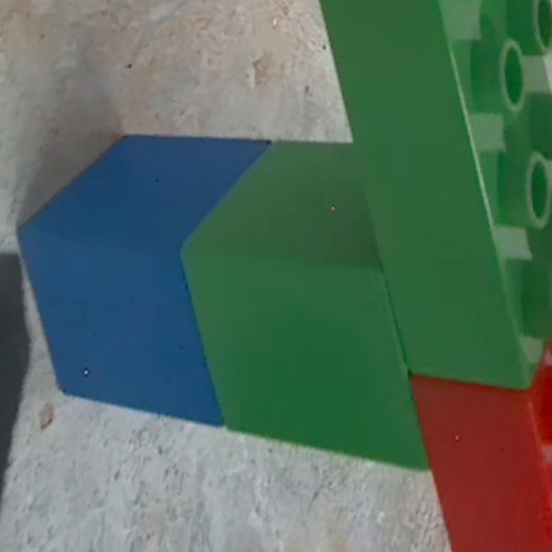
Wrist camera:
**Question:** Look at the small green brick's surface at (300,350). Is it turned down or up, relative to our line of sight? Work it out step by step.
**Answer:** Normal (right, down, forward): x=-0.52, y=0.57, z=-0.64
Result: Down.

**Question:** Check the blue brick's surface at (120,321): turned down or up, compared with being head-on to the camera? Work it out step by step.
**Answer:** Normal (right, down, forward): x=-0.49, y=0.58, z=-0.65
Result: Down.

